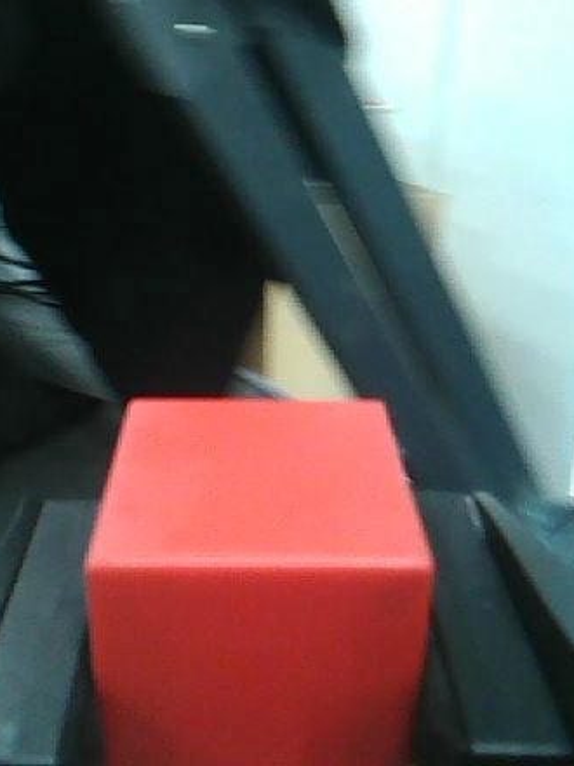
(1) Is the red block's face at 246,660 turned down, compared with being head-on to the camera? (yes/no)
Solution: yes
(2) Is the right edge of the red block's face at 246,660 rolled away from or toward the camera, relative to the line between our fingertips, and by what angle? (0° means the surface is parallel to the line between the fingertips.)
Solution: toward the camera by 2 degrees
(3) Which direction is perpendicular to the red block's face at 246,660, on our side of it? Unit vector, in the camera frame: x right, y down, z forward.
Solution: [0.03, 0.39, -0.92]
